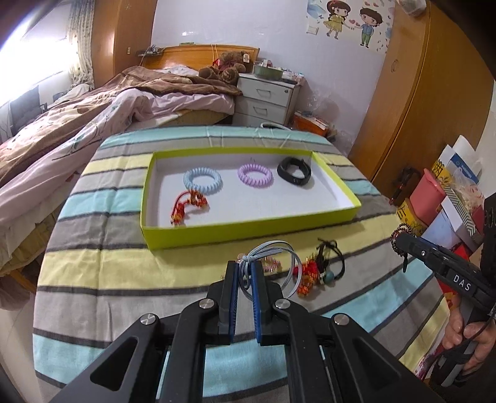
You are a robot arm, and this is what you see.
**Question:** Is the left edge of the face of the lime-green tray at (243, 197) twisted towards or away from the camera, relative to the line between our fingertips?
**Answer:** towards the camera

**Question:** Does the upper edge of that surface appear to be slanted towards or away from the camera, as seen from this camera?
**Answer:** away from the camera

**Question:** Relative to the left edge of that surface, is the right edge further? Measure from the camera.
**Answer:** yep

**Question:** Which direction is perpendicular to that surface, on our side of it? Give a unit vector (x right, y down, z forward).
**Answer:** x=0.17, y=-0.72, z=-0.67

